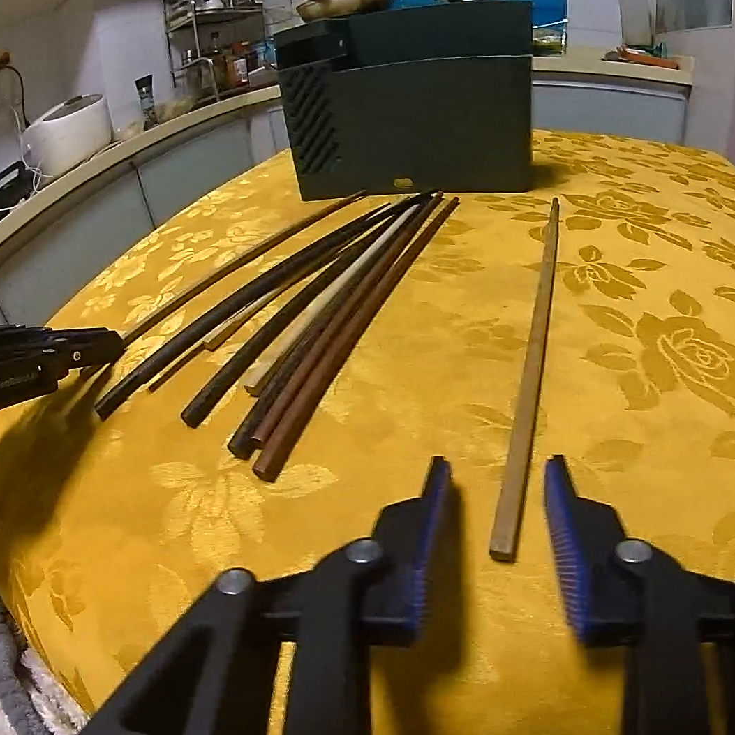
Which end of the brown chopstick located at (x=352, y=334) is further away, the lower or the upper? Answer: upper
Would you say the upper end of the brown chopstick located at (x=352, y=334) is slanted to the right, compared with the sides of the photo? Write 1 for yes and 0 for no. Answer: 1
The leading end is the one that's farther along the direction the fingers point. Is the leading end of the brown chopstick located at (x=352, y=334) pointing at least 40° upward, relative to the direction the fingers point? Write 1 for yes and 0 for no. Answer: 0
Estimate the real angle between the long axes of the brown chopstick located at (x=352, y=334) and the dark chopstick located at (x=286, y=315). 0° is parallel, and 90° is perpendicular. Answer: 5°
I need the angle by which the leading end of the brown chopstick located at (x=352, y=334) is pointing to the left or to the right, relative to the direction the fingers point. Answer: 13° right
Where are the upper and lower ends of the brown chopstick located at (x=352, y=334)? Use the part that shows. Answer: (x=457, y=198) and (x=259, y=477)
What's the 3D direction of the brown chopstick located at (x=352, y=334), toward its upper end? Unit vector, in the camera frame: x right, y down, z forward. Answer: [0.40, -0.65, 0.64]
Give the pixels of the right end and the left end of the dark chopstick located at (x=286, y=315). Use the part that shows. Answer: (x=397, y=217) and (x=185, y=423)
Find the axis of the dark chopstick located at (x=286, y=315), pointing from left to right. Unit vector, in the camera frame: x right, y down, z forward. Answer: [0.48, -0.64, 0.60]
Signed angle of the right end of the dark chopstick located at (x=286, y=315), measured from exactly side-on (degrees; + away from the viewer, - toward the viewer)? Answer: 39
